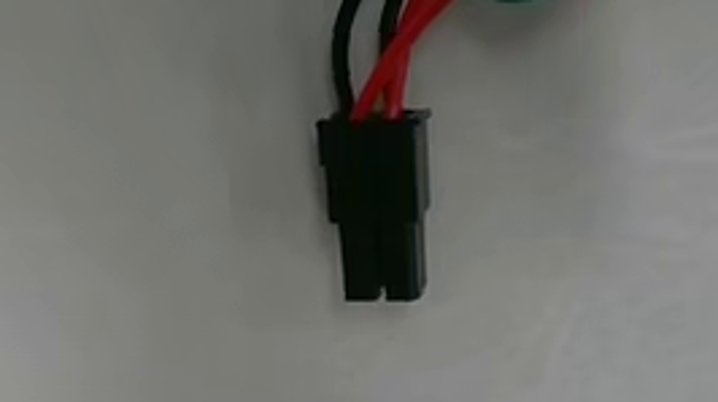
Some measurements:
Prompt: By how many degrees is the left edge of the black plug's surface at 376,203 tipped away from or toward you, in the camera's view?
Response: 6° away.

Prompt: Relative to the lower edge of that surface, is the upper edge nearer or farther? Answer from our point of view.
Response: Nearer.

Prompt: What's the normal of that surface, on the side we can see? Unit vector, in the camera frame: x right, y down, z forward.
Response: [-0.11, 0.29, -0.95]

